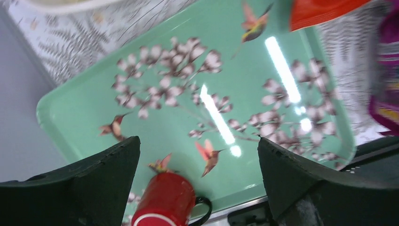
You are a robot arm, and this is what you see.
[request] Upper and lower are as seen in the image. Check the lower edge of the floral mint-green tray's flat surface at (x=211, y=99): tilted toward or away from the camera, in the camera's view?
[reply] away
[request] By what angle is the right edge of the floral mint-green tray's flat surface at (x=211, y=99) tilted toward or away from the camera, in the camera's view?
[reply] toward by 4 degrees
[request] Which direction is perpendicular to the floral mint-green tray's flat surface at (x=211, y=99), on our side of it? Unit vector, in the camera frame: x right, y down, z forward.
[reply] [-0.13, 0.29, -0.95]
